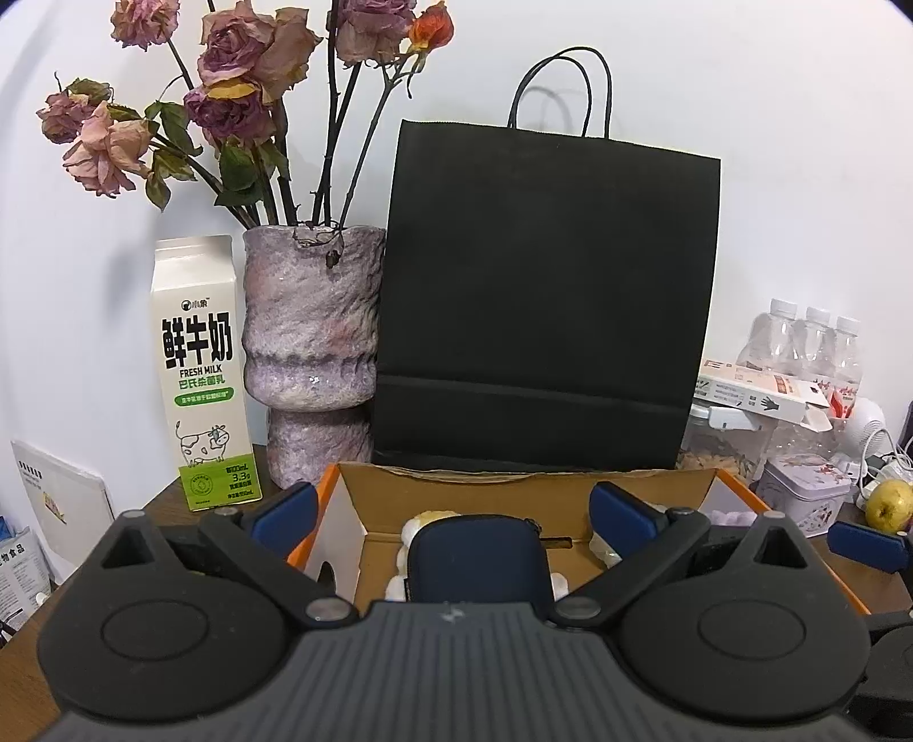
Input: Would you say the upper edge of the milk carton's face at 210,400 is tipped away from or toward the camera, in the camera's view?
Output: Toward the camera
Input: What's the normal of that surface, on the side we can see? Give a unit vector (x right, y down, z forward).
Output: [0.54, 0.26, -0.80]
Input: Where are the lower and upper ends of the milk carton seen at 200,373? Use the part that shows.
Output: 226,506 and 191,238
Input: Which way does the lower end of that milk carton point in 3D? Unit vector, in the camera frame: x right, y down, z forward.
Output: [-0.02, 0.96, 0.27]
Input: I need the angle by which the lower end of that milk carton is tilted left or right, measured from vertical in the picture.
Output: Right by 7 degrees
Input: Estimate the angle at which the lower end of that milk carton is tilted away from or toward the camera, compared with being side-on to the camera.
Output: Away from the camera by 15 degrees
